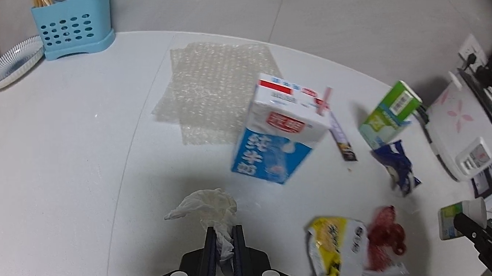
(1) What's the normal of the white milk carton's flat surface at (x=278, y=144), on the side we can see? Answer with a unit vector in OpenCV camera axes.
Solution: (-0.13, 0.76, -0.64)
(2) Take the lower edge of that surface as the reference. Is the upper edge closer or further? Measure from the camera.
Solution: closer
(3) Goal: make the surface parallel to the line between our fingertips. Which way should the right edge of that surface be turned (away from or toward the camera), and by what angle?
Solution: turn it away from the camera by 11 deg
